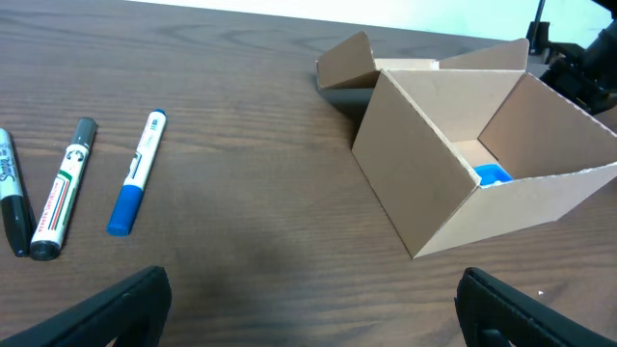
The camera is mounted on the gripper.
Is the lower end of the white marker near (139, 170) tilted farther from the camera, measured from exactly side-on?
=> no
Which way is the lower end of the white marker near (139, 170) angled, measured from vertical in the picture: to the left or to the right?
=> left
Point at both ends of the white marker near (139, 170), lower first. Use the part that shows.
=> (117, 235) and (160, 109)
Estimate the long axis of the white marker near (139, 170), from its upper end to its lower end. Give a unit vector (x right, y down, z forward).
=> [0.09, 0.76, -0.65]
